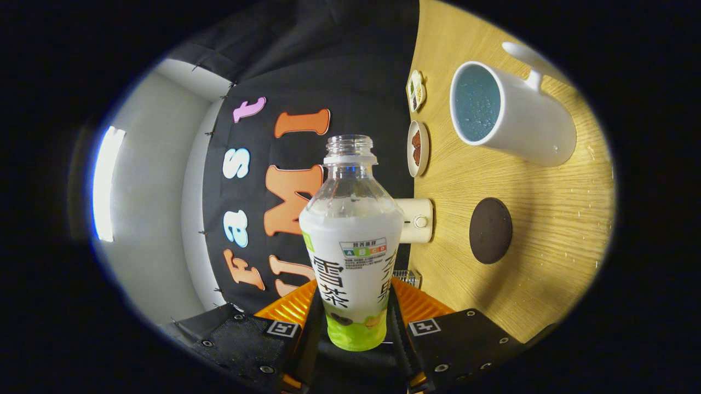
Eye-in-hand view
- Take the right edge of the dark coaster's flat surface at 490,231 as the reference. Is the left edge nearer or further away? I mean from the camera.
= Further away.
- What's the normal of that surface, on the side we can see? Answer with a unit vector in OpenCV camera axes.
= (-0.99, -0.04, 0.12)
